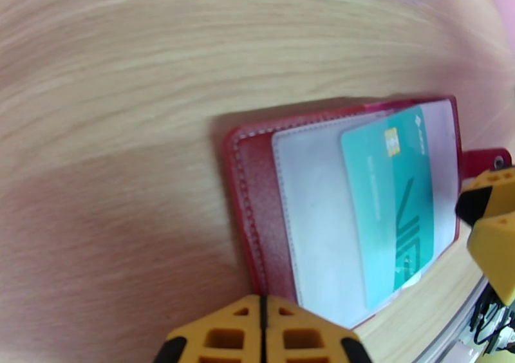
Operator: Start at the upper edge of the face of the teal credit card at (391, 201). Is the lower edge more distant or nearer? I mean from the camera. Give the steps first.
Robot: Normal (right, down, forward): [0.40, 0.09, -0.91]
Result: More distant.
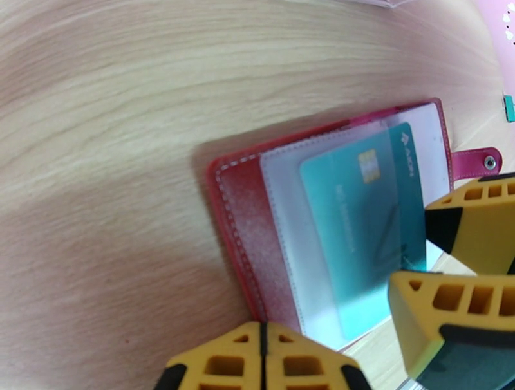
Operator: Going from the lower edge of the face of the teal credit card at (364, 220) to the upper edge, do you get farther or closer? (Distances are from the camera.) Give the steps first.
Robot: Normal (right, down, forward): [0.29, 0.11, -0.95]
Result: Closer.
